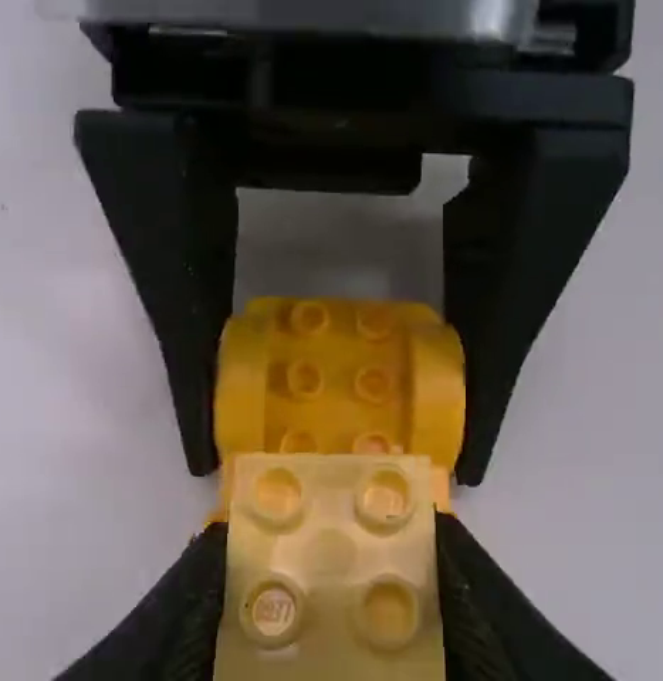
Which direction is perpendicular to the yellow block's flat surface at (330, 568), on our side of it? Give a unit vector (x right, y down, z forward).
[0.00, -0.45, -0.89]
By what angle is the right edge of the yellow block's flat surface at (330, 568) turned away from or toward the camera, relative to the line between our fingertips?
0°.
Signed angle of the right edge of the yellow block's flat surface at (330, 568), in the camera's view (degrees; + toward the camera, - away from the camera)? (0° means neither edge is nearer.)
0
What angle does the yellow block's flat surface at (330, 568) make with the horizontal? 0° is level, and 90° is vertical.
2°.
